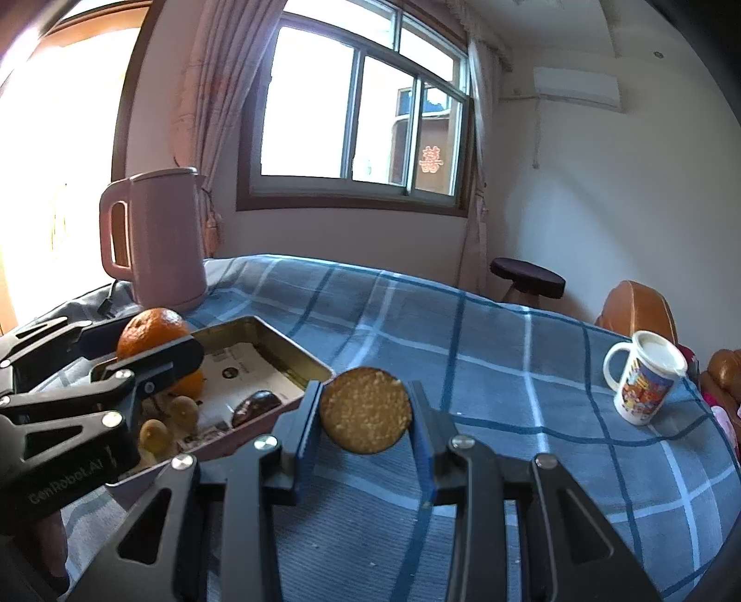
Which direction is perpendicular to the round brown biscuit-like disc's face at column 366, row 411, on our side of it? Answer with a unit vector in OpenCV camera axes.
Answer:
(-0.03, -0.64, -0.77)
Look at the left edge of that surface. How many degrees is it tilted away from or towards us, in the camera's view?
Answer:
Away by 2 degrees
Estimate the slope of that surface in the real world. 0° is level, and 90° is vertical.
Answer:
27 degrees
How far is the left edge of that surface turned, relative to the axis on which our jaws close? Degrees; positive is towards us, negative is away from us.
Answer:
-3
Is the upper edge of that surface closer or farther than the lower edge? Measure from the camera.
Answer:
Farther
